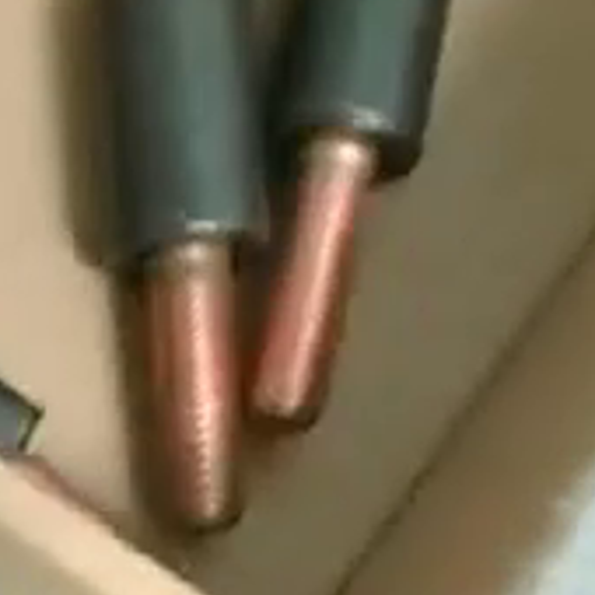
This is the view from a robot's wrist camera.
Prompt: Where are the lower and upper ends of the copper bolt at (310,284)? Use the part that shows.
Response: (280,427) and (341,134)

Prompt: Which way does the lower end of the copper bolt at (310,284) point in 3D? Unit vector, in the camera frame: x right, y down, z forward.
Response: x=-0.15, y=0.94, z=-0.30

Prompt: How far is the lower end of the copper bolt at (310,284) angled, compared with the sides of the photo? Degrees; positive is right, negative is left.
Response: -12

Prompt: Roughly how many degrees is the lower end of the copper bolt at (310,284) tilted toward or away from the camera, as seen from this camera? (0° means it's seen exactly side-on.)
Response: toward by 18°

